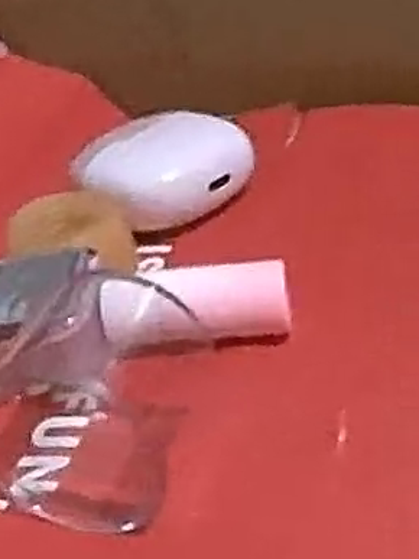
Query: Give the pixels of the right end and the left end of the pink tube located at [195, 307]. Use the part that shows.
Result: [290, 296] and [101, 320]
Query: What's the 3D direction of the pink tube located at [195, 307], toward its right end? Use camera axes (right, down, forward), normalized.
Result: x=0.98, y=-0.14, z=-0.10
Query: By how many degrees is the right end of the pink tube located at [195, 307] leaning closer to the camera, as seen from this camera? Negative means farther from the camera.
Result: 7
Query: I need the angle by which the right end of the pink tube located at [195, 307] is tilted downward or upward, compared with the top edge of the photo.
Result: 7 degrees up
